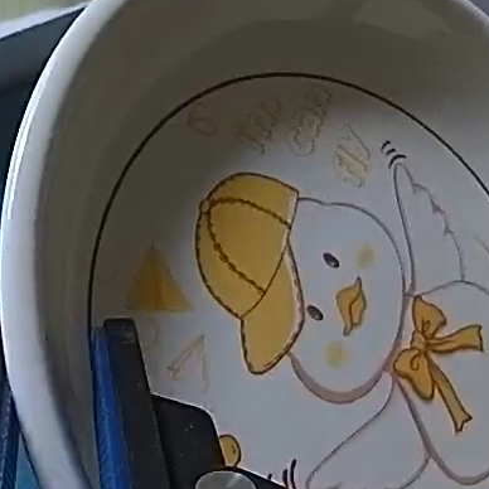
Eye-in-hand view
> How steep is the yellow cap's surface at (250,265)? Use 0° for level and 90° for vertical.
6°
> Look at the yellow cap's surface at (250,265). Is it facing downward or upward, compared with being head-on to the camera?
up
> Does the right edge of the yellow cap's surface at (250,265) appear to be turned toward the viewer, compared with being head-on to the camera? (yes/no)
no
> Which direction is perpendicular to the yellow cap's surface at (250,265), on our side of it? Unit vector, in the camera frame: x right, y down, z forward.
[0.51, -0.30, -0.81]
